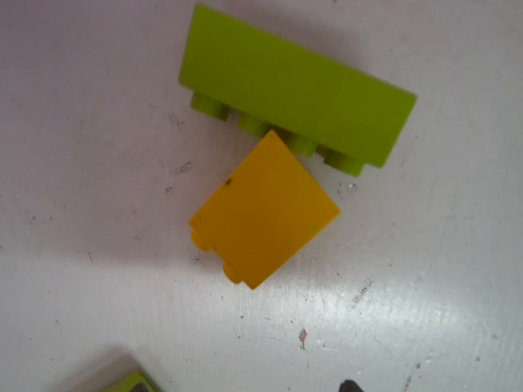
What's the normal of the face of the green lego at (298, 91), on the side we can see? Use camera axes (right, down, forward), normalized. (-0.06, 0.22, -0.97)
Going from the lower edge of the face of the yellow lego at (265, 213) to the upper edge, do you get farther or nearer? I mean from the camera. Nearer.
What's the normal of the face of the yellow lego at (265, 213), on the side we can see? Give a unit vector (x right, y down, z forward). (-0.05, 0.18, -0.98)
